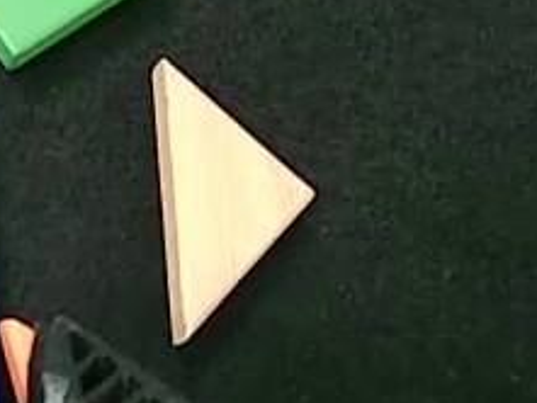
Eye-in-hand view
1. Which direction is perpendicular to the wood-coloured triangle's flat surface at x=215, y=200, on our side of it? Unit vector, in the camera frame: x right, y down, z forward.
(0.34, -0.23, -0.91)
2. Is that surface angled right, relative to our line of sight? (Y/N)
Y
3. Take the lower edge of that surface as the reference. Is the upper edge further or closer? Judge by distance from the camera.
further
